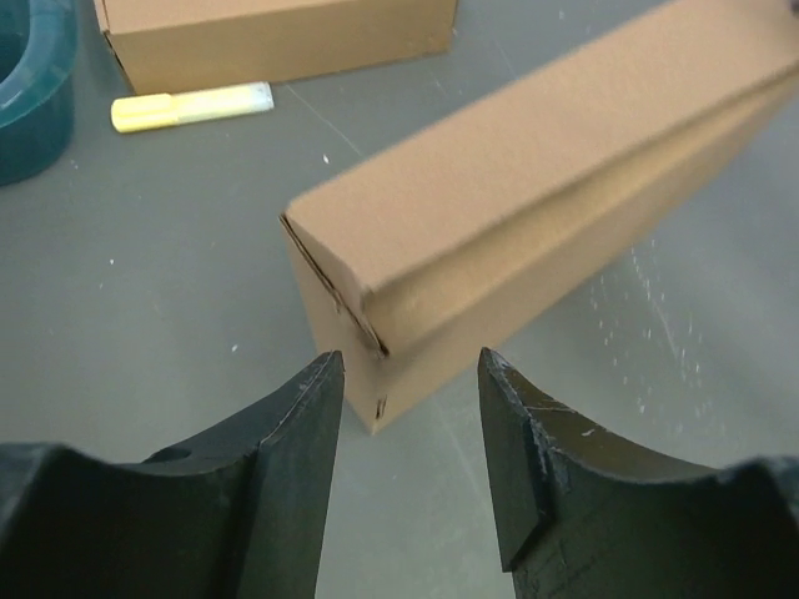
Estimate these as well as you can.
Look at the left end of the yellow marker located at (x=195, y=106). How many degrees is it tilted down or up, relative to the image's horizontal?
Down by 8 degrees.

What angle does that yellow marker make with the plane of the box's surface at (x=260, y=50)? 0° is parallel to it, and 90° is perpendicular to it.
1 degree.

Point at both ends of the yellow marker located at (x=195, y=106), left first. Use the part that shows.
(x=110, y=118) and (x=272, y=96)

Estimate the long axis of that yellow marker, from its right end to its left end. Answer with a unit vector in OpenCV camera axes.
[-0.94, 0.23, -0.24]

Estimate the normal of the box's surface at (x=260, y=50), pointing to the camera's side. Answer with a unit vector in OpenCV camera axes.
[0.33, 0.86, -0.40]

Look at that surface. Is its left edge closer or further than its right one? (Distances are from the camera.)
Closer.

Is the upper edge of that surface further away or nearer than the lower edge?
Nearer.

